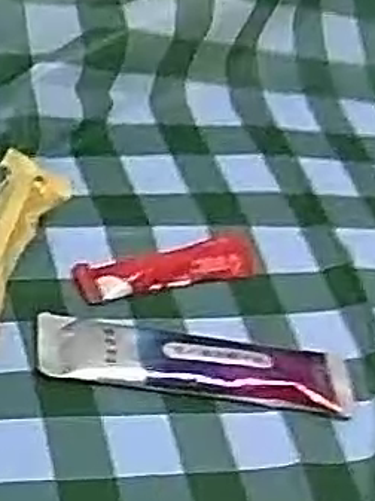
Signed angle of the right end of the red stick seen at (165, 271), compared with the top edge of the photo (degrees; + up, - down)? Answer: 12
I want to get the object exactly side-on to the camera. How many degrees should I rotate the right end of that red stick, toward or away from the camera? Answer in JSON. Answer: {"turn": "toward", "degrees": 30}
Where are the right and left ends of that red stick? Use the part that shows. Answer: (256, 251) and (73, 290)
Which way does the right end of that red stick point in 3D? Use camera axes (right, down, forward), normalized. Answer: x=0.84, y=-0.17, z=0.52
